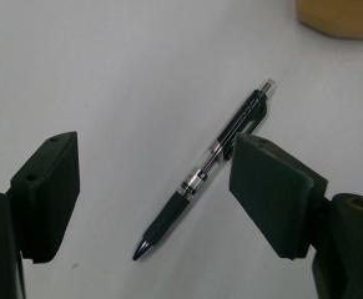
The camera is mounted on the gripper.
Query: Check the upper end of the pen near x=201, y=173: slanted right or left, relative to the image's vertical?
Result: Right
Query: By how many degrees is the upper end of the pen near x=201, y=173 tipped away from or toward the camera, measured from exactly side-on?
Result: Away by 6 deg
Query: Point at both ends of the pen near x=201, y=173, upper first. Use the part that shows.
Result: x=274, y=82 and x=133, y=258
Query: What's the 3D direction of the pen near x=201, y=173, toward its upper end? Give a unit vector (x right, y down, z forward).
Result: [0.62, -0.78, 0.11]
